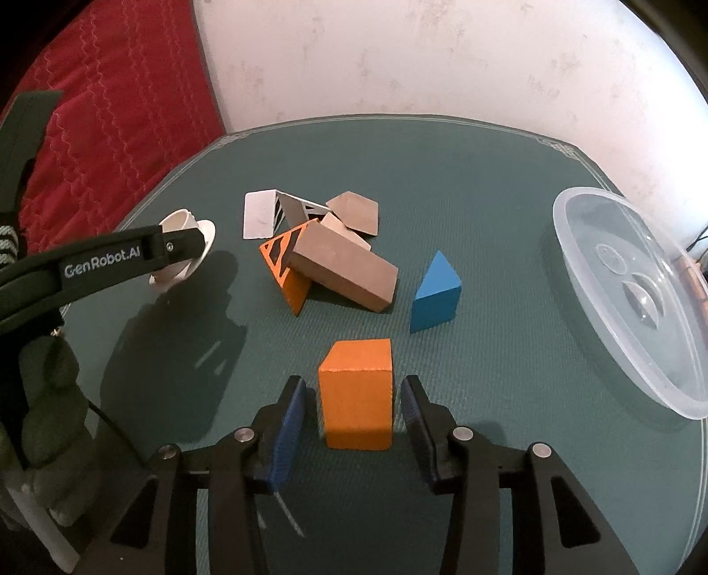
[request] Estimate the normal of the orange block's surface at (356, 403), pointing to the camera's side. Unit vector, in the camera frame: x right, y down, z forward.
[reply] x=-0.14, y=0.04, z=-0.99
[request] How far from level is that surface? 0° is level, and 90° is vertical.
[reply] 42°
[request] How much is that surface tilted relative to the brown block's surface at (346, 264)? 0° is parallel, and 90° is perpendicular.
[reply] 46°
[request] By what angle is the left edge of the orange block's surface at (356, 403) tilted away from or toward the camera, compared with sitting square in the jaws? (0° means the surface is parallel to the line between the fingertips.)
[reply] 8° away
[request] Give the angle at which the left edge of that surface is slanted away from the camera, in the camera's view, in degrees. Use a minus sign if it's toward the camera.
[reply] 8
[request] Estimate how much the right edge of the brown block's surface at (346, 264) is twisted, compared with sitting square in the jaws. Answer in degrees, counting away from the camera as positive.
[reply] 25
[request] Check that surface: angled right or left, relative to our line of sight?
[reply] right
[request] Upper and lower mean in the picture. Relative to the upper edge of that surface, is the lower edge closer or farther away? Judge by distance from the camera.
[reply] closer
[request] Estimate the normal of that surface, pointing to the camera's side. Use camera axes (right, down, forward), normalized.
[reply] x=0.42, y=-0.46, z=-0.78
